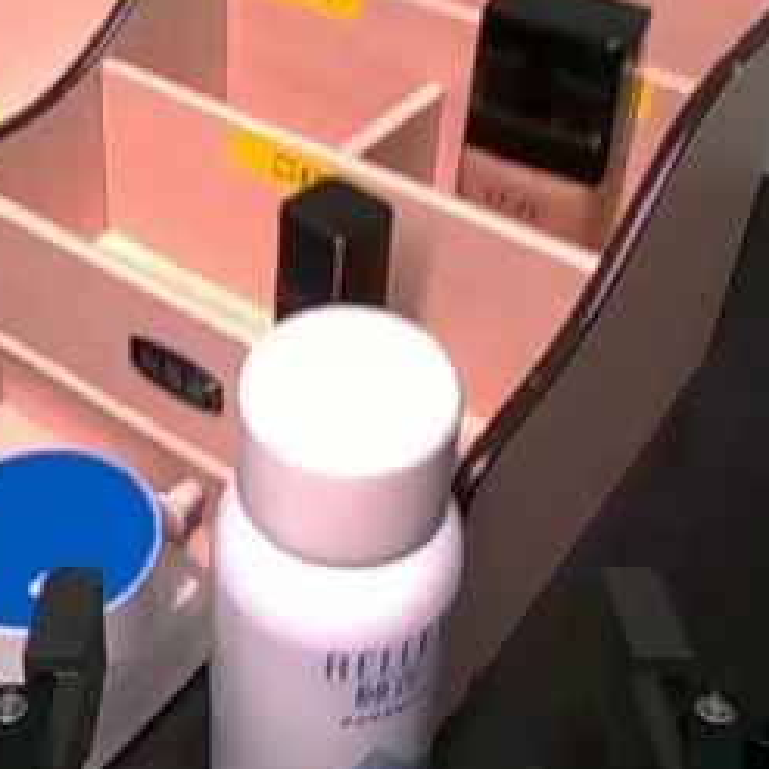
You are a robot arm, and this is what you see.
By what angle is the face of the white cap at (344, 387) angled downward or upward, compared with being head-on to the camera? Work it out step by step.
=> Normal (right, down, forward): [0.06, -0.61, -0.79]
Result: 38 deg up
